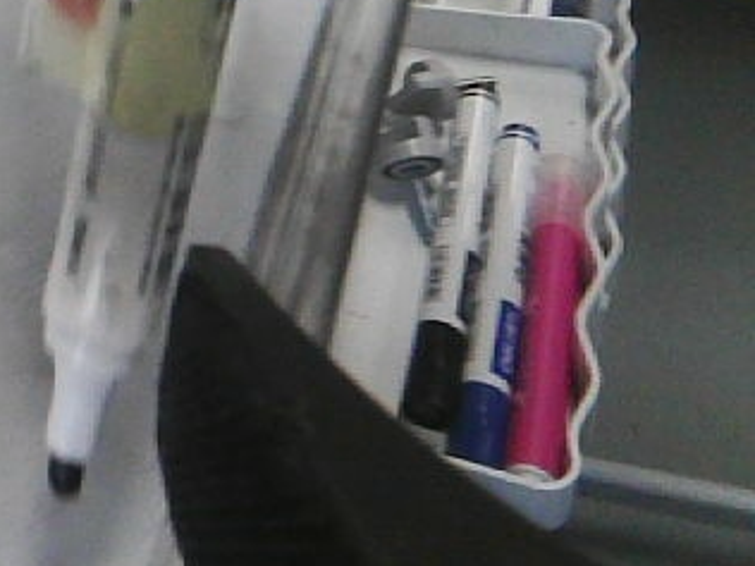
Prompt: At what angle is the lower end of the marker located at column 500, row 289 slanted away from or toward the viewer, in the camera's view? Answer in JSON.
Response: {"direction": "toward", "degrees": 34}

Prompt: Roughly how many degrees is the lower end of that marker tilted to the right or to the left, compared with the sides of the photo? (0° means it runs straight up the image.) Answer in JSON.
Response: {"direction": "left", "degrees": 7}

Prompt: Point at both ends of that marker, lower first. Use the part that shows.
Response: column 478, row 462 and column 521, row 124

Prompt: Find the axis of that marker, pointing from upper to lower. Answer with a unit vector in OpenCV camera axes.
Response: x=-0.19, y=0.82, z=-0.54

